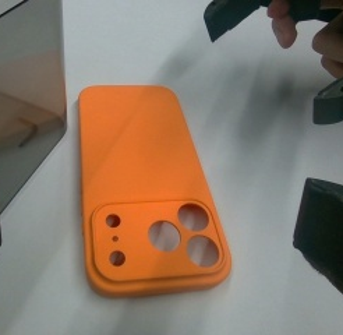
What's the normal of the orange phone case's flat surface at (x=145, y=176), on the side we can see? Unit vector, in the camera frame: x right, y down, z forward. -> x=0.22, y=-0.64, z=-0.74
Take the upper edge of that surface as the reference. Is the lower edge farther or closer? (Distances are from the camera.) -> Closer
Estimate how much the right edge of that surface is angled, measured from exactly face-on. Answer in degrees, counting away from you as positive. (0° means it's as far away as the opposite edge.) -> 11
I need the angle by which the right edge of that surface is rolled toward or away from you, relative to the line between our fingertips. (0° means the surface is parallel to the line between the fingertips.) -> 5 degrees away
